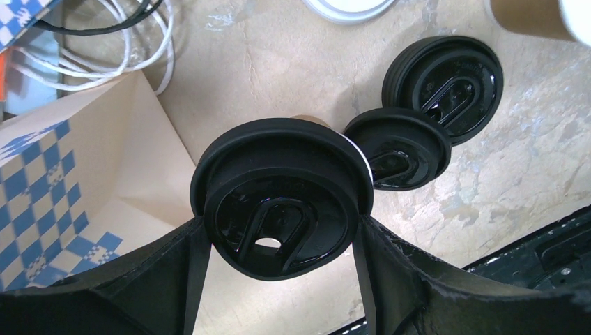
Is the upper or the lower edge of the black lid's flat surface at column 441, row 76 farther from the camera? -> The lower edge.
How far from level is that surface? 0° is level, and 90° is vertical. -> 1°.
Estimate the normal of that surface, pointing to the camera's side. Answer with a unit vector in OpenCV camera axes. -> x=0.02, y=0.41, z=-0.91
